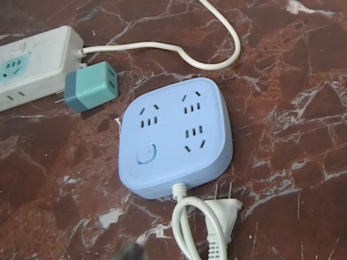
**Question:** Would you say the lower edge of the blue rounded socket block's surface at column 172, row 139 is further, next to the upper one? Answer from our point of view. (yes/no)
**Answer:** No

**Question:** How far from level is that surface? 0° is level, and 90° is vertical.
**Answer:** 1°

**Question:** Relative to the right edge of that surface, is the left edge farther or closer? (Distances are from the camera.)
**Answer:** Farther

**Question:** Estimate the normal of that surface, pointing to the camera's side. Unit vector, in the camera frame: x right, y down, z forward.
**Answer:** (-0.42, -0.48, -0.77)

